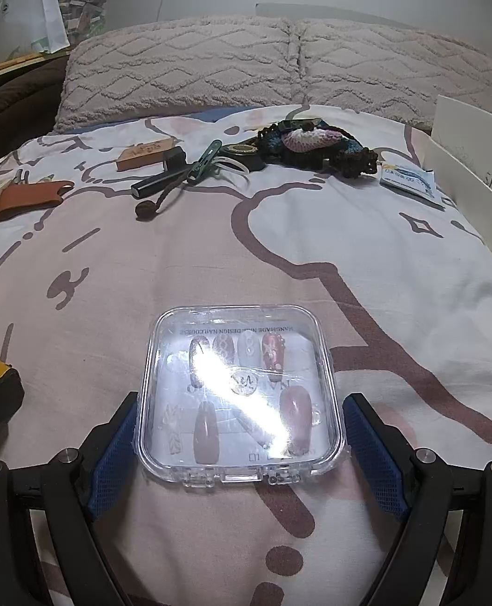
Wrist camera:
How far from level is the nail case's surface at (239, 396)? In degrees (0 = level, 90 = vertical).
4°
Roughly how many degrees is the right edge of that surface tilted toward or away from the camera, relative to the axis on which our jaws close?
0°
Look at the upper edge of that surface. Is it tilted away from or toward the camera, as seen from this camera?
away from the camera
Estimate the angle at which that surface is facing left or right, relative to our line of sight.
left by 2°
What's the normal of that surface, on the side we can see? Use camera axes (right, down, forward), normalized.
[-0.01, -0.63, -0.77]
